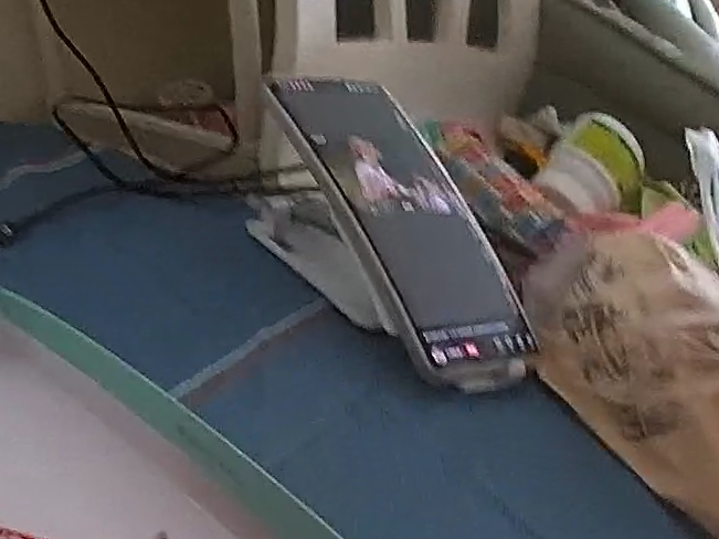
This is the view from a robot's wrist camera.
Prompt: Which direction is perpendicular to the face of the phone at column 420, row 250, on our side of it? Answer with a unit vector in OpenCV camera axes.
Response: (0.43, -0.50, -0.75)

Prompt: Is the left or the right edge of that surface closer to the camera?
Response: the left edge

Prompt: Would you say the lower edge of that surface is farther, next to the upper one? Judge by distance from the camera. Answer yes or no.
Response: no

